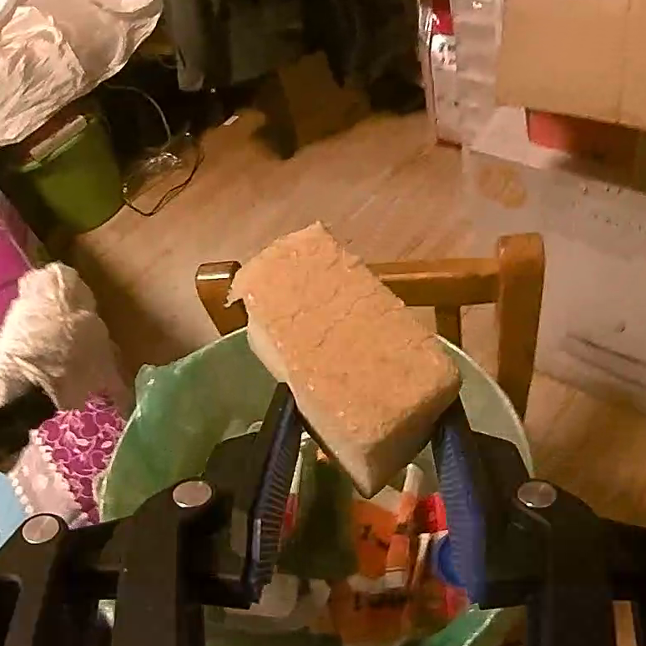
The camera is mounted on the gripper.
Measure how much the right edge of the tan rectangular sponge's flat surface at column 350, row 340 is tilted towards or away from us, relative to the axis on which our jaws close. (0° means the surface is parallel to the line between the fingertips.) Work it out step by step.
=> Normal (right, down, forward): (-0.12, -0.48, -0.87)
Line between the fingertips: (1.00, 0.01, -0.08)
Result: 3° towards.
